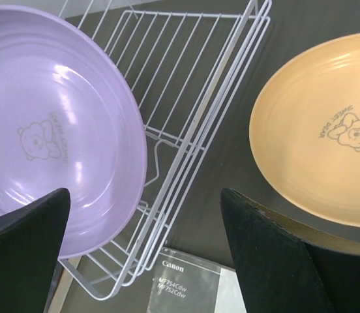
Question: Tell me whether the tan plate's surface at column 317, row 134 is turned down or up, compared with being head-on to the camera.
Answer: up

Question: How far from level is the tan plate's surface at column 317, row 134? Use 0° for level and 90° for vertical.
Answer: 2°

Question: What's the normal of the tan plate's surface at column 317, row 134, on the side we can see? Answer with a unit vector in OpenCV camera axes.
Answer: [-0.36, -0.24, -0.90]

